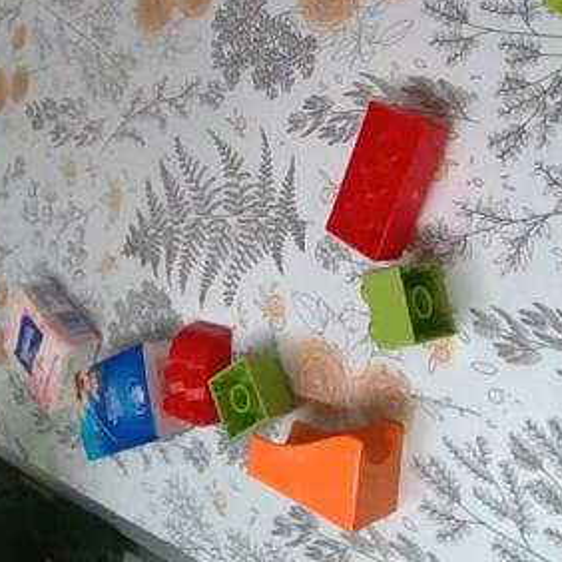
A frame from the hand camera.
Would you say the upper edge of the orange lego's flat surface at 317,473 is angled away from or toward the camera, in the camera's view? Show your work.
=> Normal (right, down, forward): [-0.68, 0.09, -0.72]
Result: Toward.
